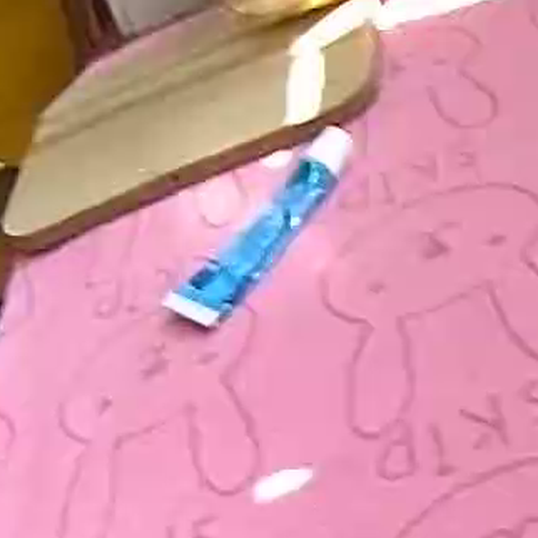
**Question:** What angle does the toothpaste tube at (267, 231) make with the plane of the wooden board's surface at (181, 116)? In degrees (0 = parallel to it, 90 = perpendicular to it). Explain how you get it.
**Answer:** Ends: lower (187, 329); upper (352, 136)
Axis, upper to lower (right, down, forward): [-0.59, 0.66, -0.47]
Other normal: [-0.41, -0.73, -0.54]
Result: 1°.

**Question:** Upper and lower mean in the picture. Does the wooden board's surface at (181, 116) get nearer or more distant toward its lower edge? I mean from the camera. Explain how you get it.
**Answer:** Normal (right, down, forward): [-0.41, -0.73, -0.54]
Result: Nearer.

